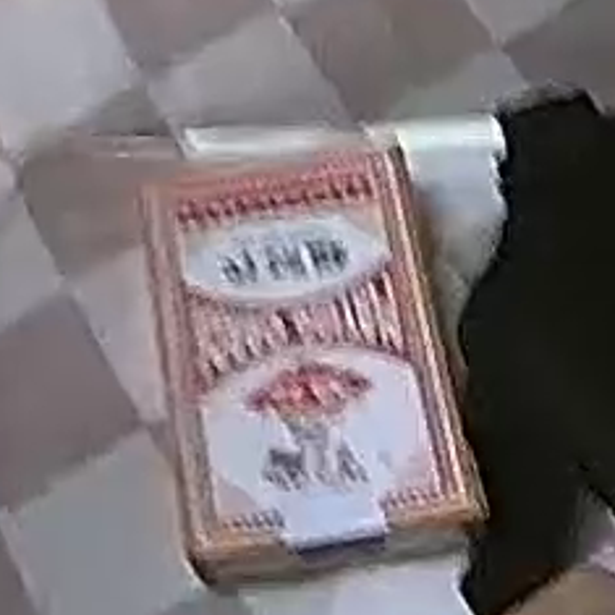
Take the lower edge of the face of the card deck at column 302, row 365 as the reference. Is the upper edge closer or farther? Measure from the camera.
Farther
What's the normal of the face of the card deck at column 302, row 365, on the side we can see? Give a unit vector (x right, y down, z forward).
(-0.09, -0.40, -0.91)
